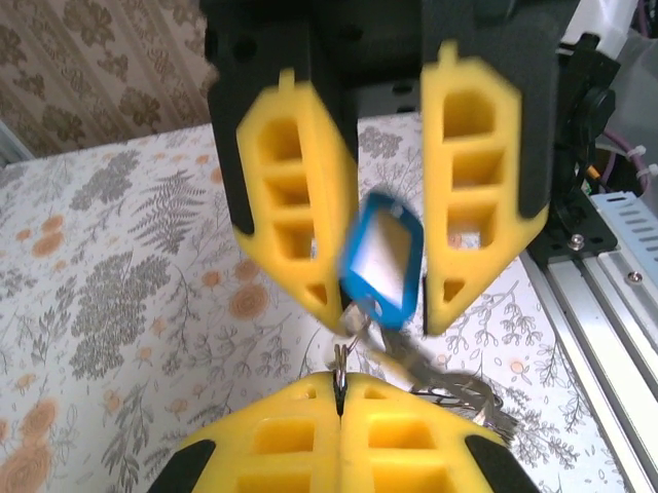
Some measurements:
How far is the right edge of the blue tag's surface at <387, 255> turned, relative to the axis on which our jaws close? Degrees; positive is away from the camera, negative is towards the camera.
26
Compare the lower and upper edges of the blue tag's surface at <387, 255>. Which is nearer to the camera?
Lower.
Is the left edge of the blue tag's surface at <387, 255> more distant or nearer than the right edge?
Nearer.
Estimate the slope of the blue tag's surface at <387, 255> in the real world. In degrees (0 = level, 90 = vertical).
39 deg.
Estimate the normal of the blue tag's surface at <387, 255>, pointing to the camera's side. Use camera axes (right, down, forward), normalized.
x=0.41, y=-0.35, z=-0.84
